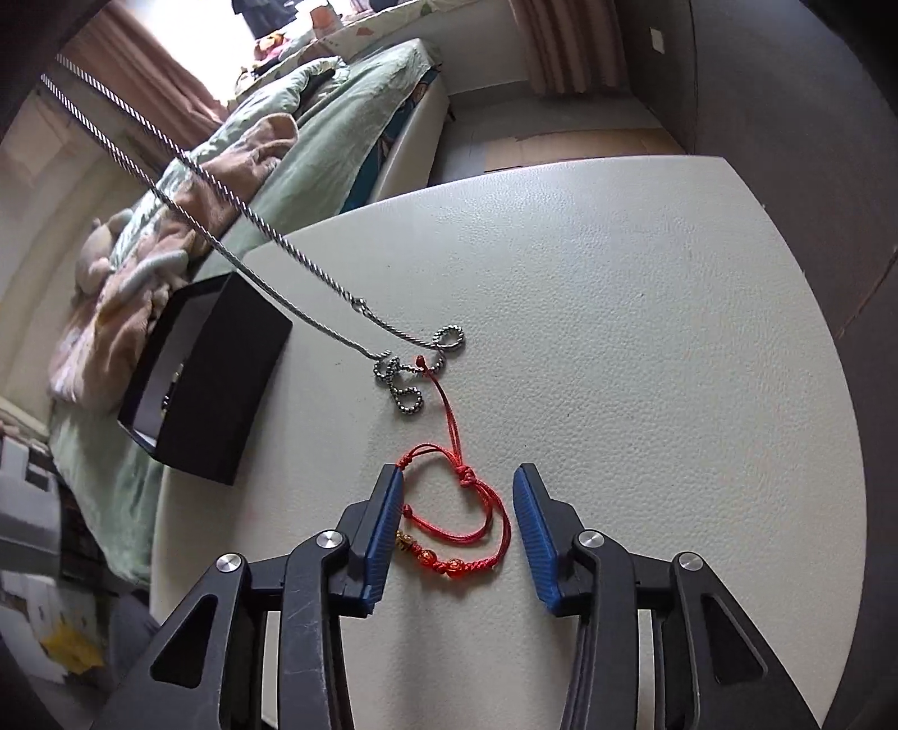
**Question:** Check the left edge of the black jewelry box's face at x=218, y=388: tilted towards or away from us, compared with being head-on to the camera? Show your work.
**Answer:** Normal (right, down, forward): x=0.92, y=0.08, z=-0.38
Result: Towards us

